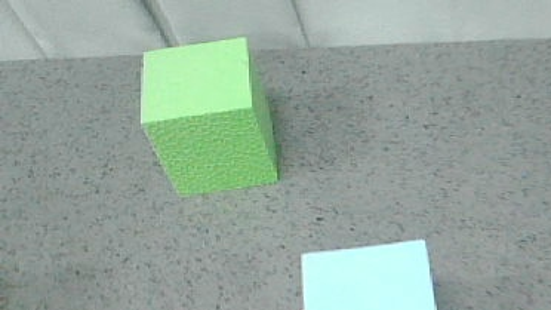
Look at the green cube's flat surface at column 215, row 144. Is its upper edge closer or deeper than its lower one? closer
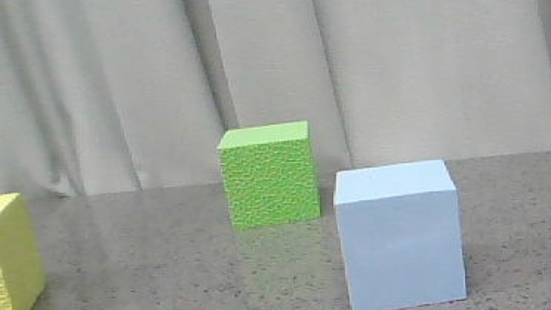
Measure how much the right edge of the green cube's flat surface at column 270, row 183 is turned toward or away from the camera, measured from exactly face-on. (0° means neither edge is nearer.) 1° toward
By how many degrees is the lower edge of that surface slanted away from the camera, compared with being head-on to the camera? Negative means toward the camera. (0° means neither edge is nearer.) 17
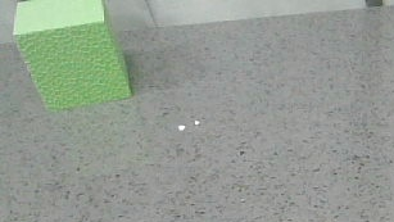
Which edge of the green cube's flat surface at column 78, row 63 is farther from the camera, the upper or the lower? lower
